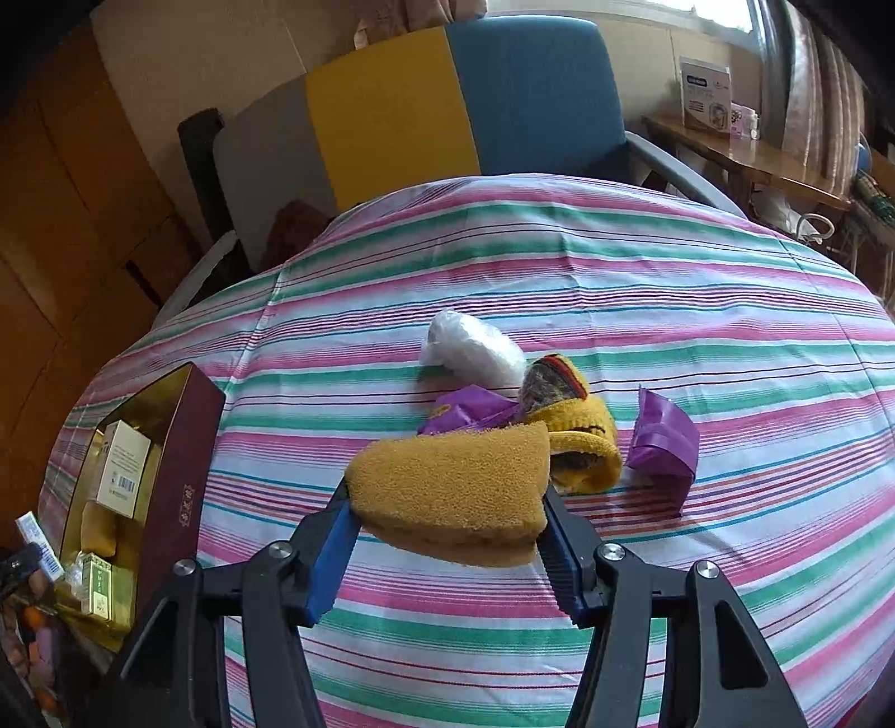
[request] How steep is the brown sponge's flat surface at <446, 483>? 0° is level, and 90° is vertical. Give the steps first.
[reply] Normal (right, down, forward): x=-0.20, y=-0.69, z=-0.70
Up: x=-0.21, y=-0.64, z=-0.73
Result: 3 degrees.
